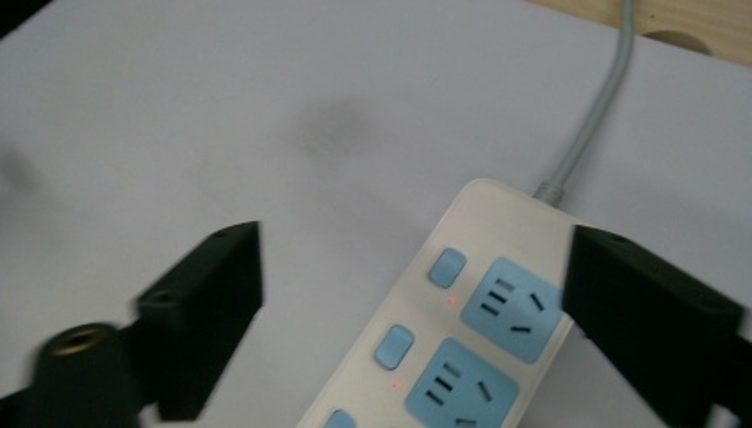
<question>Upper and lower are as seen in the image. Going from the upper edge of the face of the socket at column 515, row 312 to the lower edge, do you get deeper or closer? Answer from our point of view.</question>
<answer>closer</answer>
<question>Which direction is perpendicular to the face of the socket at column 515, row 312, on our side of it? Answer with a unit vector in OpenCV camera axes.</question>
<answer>[-0.21, -0.43, -0.88]</answer>
